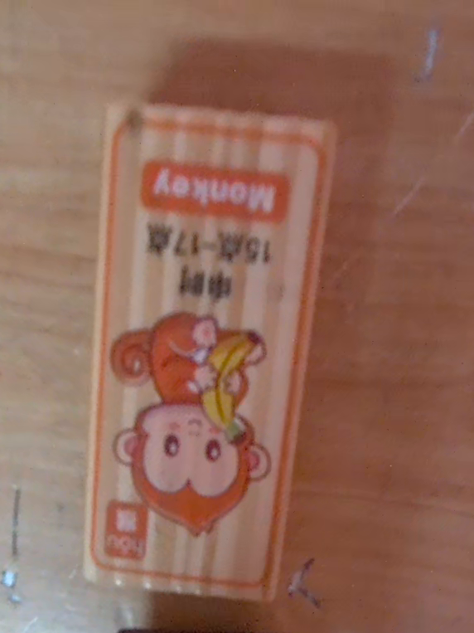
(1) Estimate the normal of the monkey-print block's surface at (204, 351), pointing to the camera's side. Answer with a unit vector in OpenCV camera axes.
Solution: (0.01, -0.03, -1.00)
